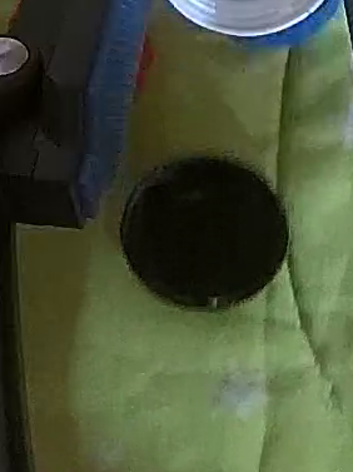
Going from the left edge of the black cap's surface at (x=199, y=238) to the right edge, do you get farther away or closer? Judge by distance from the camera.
closer

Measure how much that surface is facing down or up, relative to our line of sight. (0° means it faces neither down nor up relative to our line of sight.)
down by 4 degrees

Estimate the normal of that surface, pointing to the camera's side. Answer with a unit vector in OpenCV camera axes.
x=-0.27, y=0.06, z=-0.96

